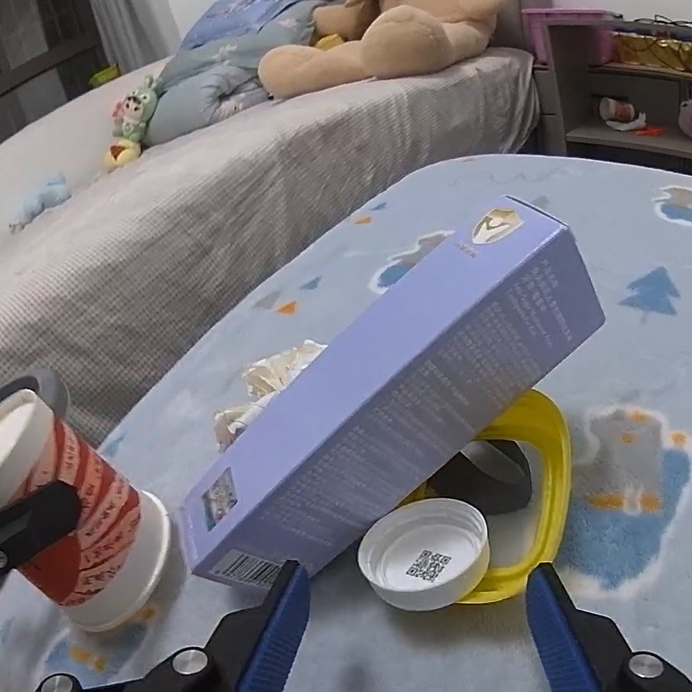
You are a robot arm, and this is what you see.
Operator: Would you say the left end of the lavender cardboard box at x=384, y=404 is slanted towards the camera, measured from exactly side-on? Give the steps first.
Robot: Ends: left x=197, y=576; right x=578, y=241
Axis, right to left (right, down, forward): (-0.73, 0.67, 0.12)
Result: nope
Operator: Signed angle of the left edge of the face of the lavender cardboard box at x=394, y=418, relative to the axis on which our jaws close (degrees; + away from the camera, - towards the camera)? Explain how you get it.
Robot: Normal (right, down, forward): (0.29, 0.46, -0.84)
Line between the fingertips: (0.99, -0.01, -0.15)
Result: -24
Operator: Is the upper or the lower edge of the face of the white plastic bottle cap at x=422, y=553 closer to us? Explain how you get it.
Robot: Normal (right, down, forward): (-0.38, -0.82, -0.43)
Result: lower
